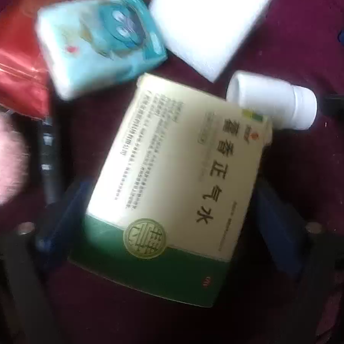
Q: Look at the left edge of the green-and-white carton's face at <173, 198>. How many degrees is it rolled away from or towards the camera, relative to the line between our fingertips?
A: 5° towards the camera
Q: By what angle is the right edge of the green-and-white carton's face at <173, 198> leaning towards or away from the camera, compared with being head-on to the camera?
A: 6° away from the camera
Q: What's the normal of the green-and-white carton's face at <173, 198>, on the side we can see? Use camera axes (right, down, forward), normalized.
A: (0.10, -0.19, -0.98)
